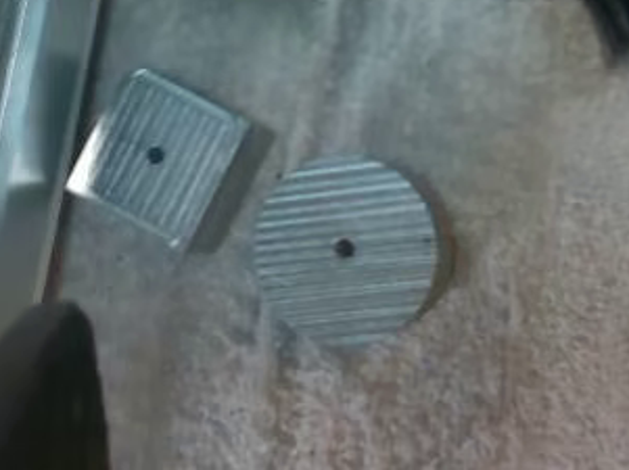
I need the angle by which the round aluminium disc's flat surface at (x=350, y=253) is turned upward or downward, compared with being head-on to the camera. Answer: 3 degrees down
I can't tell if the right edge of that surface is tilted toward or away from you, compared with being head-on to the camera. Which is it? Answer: toward
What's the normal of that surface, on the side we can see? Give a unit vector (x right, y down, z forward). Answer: (-0.26, 0.04, -0.97)
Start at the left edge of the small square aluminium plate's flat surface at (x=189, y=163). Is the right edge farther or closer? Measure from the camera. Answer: closer
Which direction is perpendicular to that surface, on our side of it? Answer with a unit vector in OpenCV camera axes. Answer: (-0.27, 0.04, -0.96)
